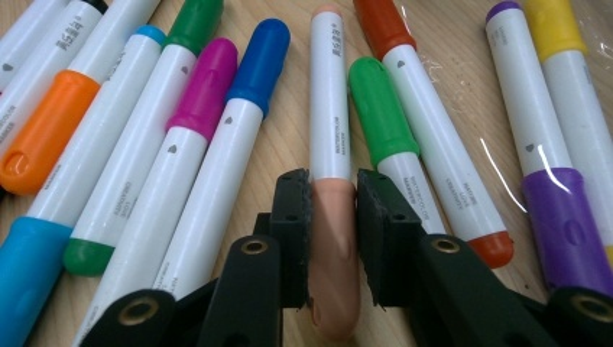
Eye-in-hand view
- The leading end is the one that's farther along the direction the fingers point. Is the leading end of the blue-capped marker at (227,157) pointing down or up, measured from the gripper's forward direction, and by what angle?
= Up by 48 deg.
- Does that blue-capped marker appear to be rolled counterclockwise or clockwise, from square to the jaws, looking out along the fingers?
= Clockwise.
